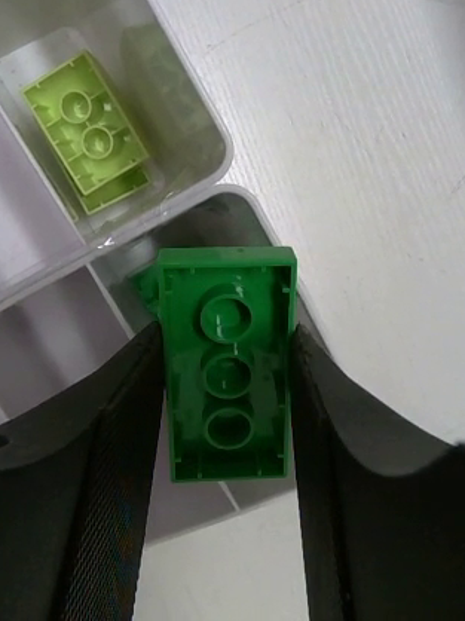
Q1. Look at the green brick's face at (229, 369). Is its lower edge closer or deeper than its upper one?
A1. deeper

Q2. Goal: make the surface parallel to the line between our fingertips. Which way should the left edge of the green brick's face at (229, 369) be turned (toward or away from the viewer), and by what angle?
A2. turn it away from the viewer by 6°

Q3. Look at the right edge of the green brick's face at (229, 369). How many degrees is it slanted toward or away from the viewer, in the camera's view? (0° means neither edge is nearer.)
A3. away by 4°

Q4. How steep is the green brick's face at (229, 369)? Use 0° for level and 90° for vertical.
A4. 18°

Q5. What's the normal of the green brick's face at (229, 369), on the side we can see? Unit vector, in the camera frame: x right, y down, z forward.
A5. [0.07, 0.42, -0.91]

